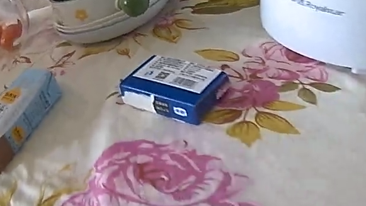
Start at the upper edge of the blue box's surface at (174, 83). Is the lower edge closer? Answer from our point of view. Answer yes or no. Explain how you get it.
Normal (right, down, forward): [-0.15, -0.77, -0.62]
Result: Yes
